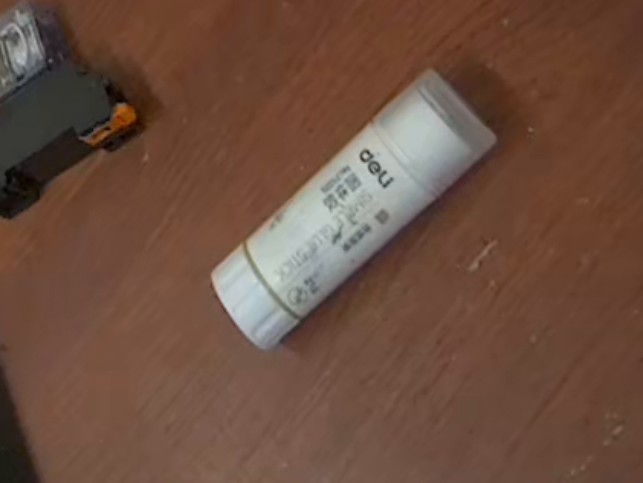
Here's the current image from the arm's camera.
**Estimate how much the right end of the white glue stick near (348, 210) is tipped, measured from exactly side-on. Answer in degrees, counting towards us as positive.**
11

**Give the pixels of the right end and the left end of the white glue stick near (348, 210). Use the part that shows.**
(463, 102) and (233, 318)

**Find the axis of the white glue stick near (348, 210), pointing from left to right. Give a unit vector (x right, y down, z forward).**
(0.74, -0.64, -0.22)

